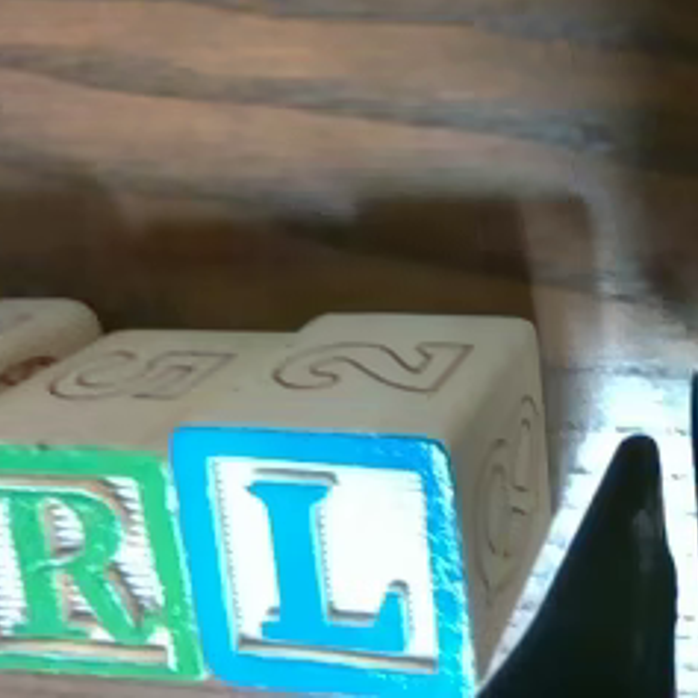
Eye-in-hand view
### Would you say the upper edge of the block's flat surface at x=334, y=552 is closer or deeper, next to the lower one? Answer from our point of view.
closer

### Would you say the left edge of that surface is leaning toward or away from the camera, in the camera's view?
away

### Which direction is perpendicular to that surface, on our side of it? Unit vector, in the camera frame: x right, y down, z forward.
[-0.44, 0.36, -0.82]

